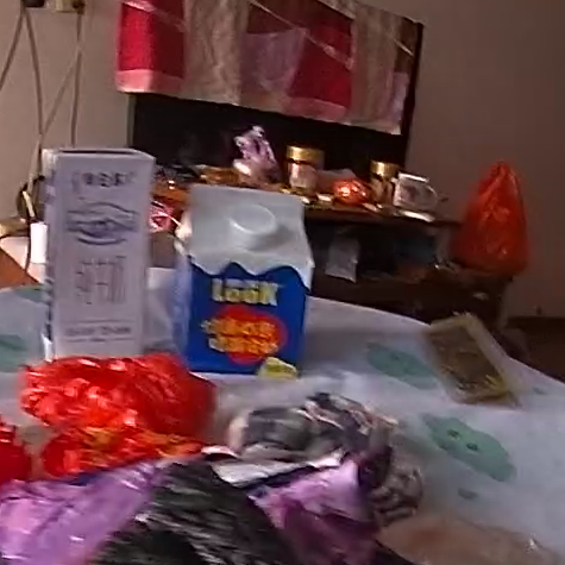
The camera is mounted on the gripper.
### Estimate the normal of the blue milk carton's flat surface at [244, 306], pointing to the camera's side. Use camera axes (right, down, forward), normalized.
x=0.27, y=0.23, z=-0.94

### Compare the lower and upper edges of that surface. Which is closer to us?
Upper.

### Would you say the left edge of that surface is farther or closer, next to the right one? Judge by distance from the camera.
Closer.

